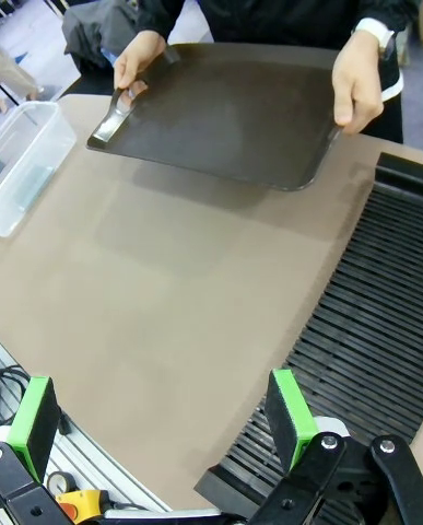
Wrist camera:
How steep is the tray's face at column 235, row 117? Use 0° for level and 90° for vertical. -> 3 deg
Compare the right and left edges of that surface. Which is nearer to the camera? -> the right edge
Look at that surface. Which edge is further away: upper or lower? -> the upper edge
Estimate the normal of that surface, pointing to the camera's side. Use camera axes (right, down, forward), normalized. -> x=-0.41, y=-0.40, z=-0.82
